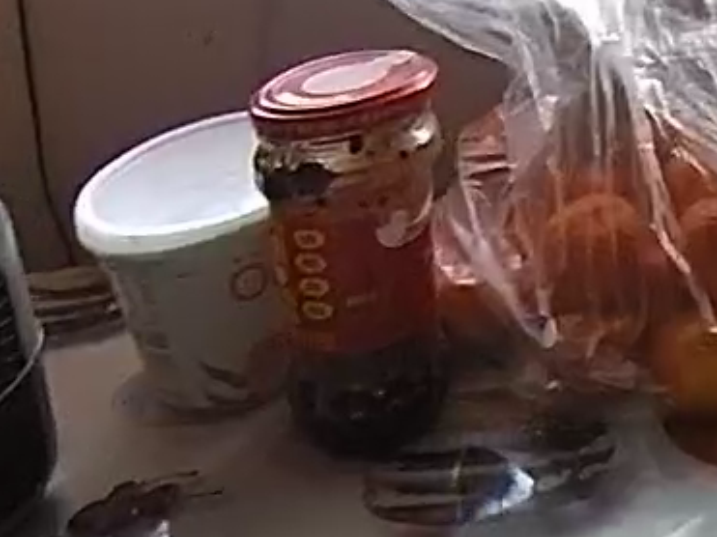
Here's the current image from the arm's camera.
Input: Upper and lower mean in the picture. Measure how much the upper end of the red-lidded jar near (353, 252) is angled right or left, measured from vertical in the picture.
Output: 6° left
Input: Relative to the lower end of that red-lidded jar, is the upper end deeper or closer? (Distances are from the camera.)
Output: closer
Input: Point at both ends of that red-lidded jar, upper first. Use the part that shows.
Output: (340, 52) and (380, 452)
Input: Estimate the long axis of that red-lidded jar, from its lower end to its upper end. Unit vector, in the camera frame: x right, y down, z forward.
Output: x=-0.14, y=-0.88, z=-0.44
